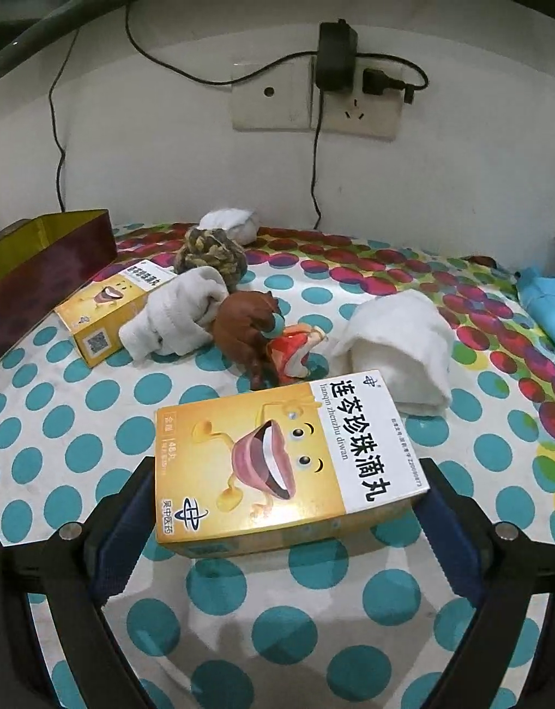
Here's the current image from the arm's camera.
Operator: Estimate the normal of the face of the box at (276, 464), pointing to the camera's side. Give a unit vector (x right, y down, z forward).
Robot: [-0.08, -0.66, -0.75]
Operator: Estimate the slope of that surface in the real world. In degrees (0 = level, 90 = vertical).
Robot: 7 degrees.
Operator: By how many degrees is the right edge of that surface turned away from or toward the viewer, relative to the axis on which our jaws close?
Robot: Toward by 3 degrees.
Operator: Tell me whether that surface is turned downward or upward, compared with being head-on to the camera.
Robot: Up.
